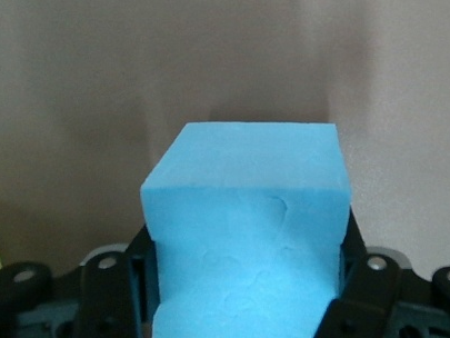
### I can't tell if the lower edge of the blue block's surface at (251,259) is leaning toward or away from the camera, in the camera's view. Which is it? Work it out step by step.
Normal (right, down, forward): (-0.13, 0.40, -0.91)
Result: away from the camera

